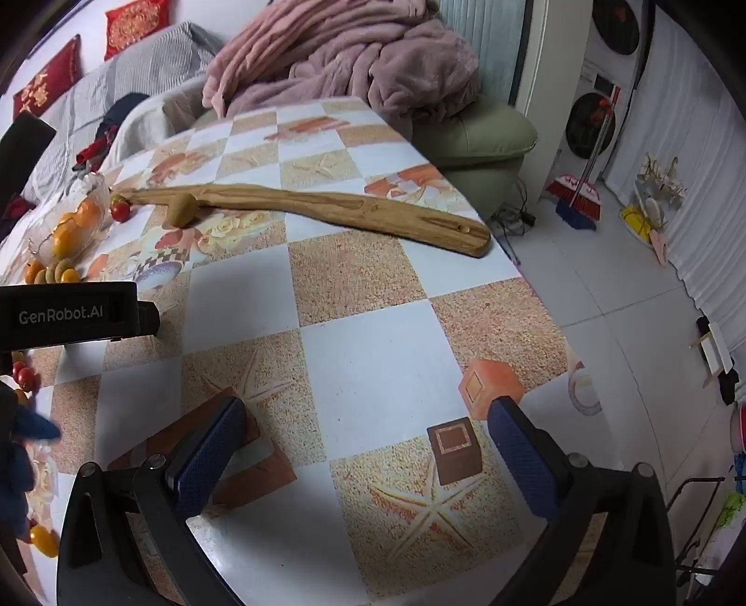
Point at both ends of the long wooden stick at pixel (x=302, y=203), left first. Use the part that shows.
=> (x=114, y=196) and (x=490, y=244)
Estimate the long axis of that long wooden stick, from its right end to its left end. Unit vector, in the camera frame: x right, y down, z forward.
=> (-0.95, -0.25, 0.16)
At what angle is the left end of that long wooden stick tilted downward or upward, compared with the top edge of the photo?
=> up by 7 deg
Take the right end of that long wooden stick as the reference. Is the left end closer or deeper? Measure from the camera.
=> deeper
